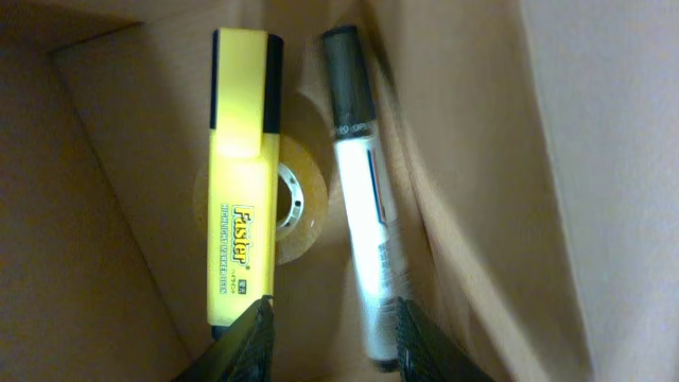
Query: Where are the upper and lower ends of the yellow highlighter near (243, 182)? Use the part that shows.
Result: (245, 28) and (241, 334)
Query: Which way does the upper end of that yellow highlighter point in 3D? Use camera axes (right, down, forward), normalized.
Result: (0.06, -0.98, -0.17)
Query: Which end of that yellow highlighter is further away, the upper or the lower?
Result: lower
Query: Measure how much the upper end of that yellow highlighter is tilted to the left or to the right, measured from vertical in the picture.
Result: 1 degree right
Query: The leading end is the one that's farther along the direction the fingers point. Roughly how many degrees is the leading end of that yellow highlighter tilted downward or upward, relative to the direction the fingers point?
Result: 75 degrees up
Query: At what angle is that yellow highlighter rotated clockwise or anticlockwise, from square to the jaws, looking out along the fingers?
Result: 3 degrees clockwise
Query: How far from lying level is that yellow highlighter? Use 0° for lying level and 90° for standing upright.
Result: 0 degrees
